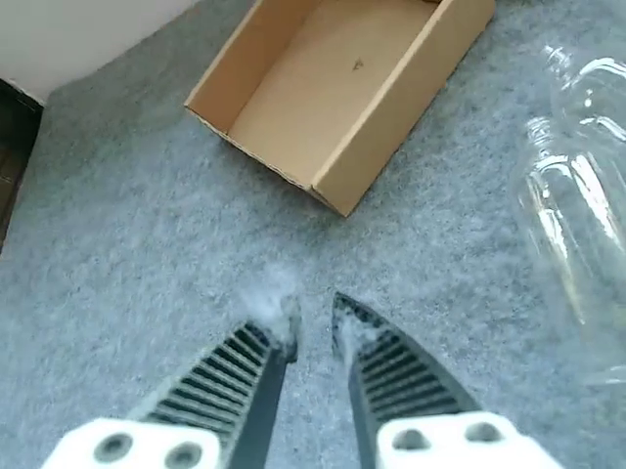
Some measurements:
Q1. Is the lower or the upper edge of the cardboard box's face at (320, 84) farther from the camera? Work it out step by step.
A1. Normal (right, down, forward): [-0.50, -0.32, -0.81]
Result: Upper

